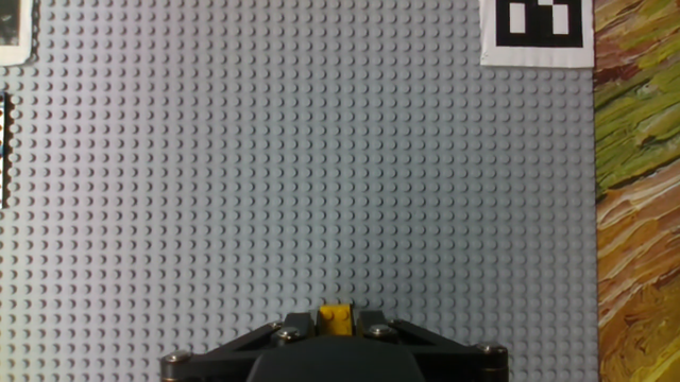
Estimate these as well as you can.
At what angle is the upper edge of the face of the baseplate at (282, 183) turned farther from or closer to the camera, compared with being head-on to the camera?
3° farther
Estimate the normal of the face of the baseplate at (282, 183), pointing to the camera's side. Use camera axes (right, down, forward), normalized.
x=0.02, y=-0.04, z=-1.00
